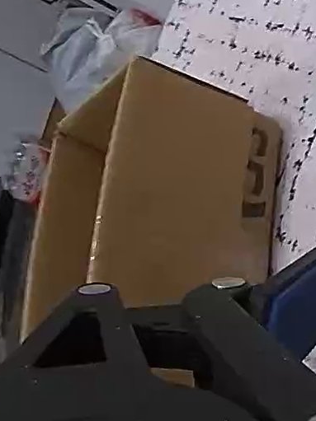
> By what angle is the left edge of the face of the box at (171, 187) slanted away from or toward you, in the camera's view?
22° toward me
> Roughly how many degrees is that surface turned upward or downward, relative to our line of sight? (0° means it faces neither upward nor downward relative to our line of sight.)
12° upward
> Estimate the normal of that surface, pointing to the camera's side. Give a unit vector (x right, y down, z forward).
[0.35, -0.17, -0.92]
